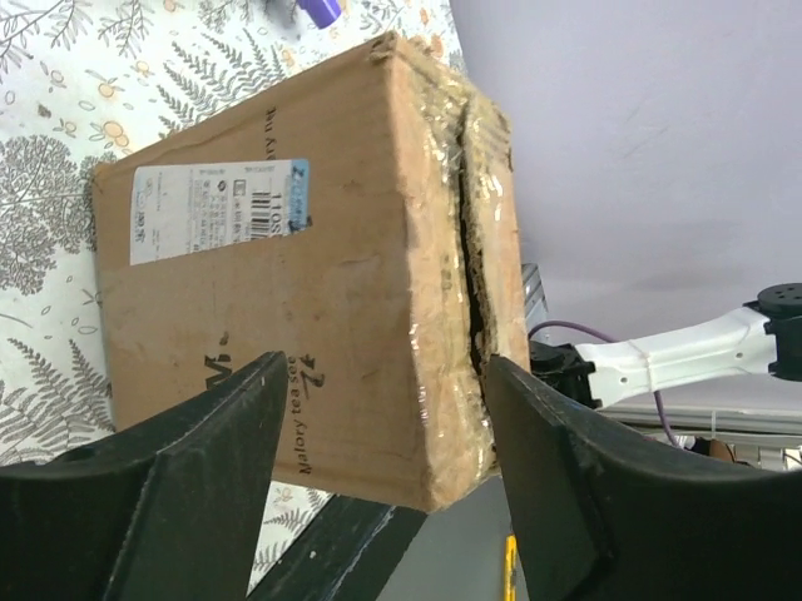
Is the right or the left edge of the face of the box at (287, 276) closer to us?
the right edge

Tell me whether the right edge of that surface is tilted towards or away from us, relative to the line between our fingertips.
towards us

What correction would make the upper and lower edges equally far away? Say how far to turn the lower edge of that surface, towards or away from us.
turn it 2° towards us

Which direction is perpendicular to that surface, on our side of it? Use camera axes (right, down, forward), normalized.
(-0.55, 0.06, -0.83)

